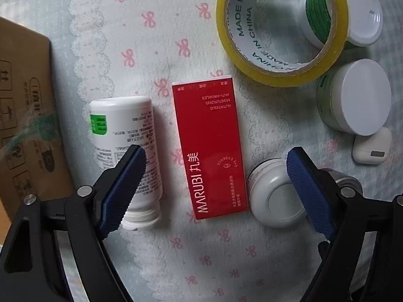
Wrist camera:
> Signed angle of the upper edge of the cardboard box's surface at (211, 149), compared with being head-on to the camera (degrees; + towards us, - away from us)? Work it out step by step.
Normal (right, down, forward): x=0.06, y=0.25, z=-0.97
Result: 14
